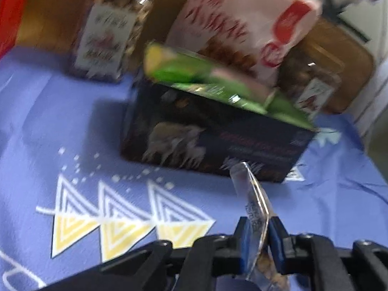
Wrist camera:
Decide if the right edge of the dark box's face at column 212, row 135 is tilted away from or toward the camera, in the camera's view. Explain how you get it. Normal (right, down, forward): x=0.20, y=0.58, z=-0.79
Result: Away
